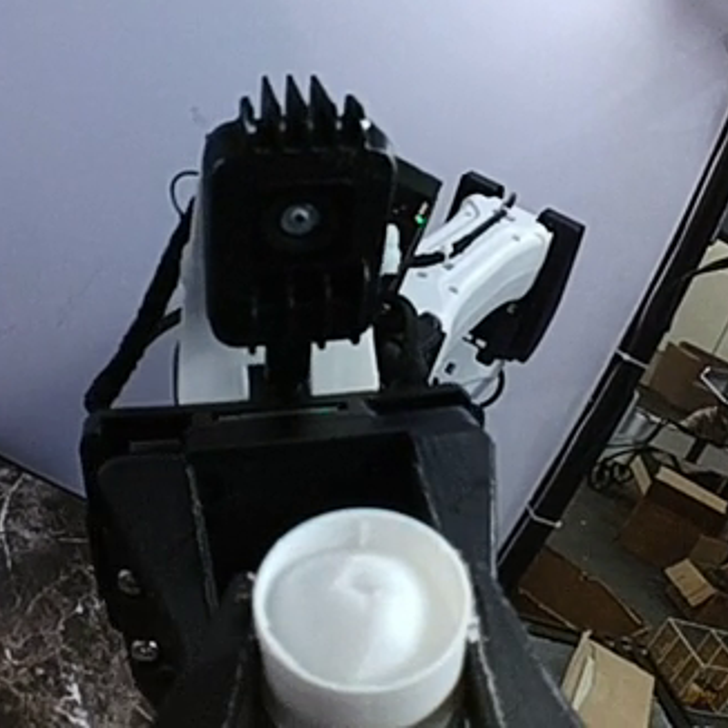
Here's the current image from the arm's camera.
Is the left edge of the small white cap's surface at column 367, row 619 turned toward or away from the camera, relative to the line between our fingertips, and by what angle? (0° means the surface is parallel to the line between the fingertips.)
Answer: 1 deg toward.
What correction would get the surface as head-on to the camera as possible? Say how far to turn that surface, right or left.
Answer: Turn it 1 deg left.
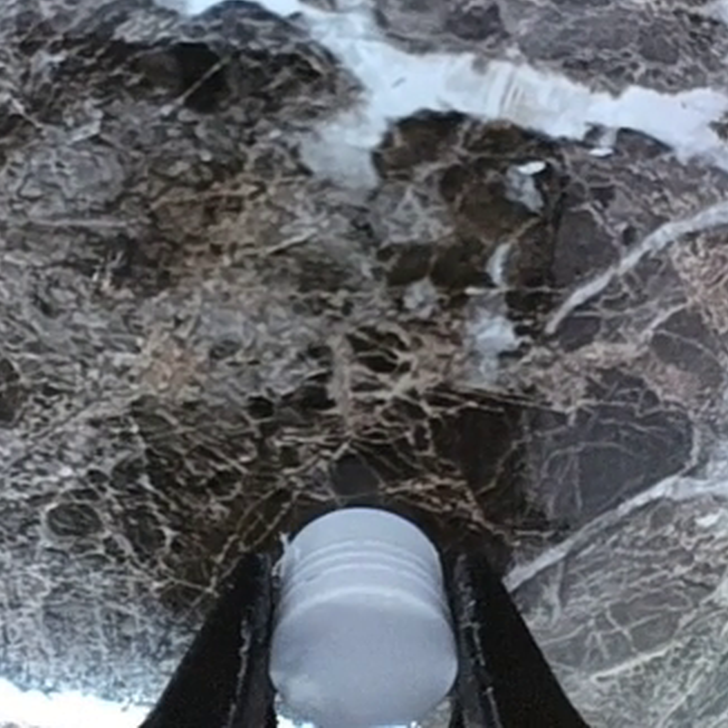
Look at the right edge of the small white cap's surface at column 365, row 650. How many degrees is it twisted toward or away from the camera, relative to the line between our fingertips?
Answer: 1 deg away.
